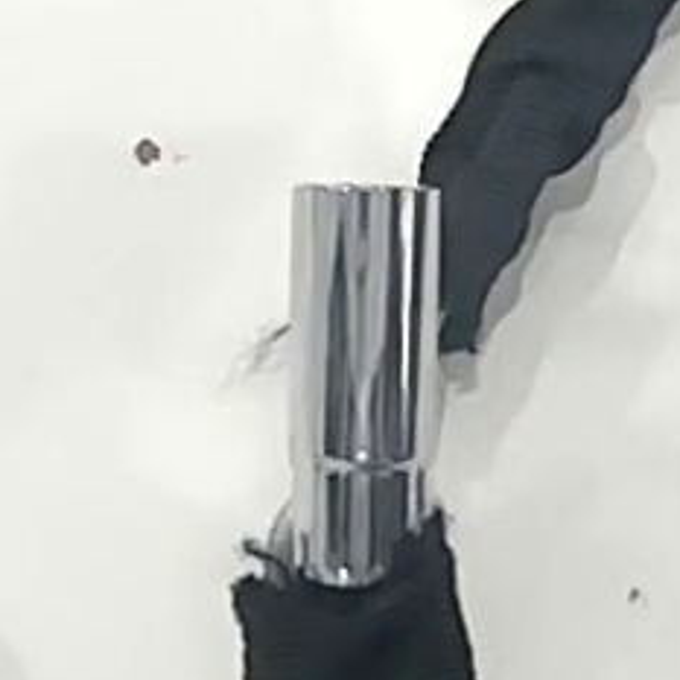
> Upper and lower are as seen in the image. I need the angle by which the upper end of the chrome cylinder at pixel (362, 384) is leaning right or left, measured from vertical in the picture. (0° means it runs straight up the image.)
2° right
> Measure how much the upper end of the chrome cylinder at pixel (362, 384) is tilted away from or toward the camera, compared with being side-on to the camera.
4° toward
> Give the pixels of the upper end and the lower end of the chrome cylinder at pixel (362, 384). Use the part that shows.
(368, 185) and (356, 586)
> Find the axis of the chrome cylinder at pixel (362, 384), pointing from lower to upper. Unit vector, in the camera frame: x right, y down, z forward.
[0.03, -1.00, -0.03]
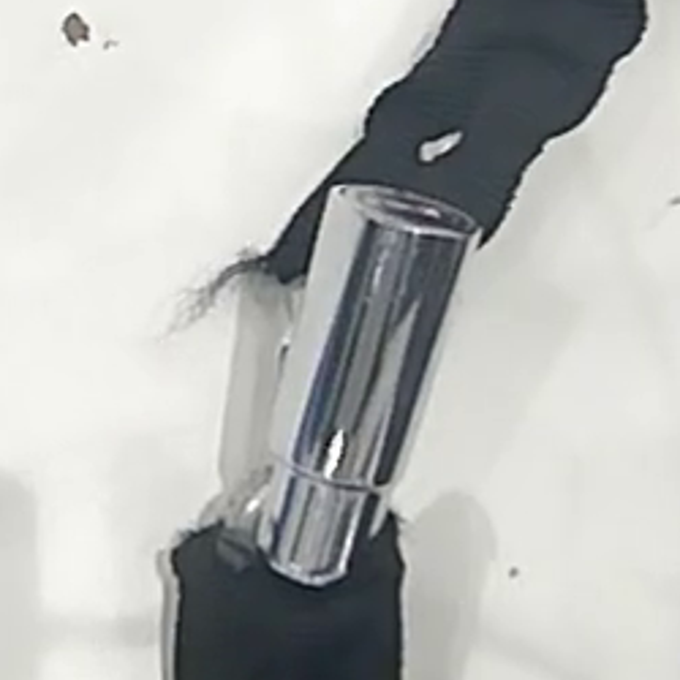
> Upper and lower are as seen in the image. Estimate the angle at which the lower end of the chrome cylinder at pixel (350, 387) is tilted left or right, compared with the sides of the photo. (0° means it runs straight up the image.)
16° left
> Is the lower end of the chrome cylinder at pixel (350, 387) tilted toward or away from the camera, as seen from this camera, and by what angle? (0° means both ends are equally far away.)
14° away
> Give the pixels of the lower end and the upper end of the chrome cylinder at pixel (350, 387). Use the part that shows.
(293, 580) and (407, 193)
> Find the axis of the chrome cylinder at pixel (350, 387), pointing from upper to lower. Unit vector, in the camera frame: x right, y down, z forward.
[-0.27, 0.94, 0.20]
